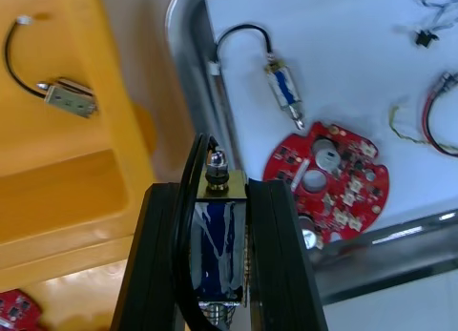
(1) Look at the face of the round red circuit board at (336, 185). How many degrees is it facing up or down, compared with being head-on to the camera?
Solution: Down by 31 deg.
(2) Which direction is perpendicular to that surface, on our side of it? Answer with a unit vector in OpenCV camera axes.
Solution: [-0.08, 0.48, -0.87]
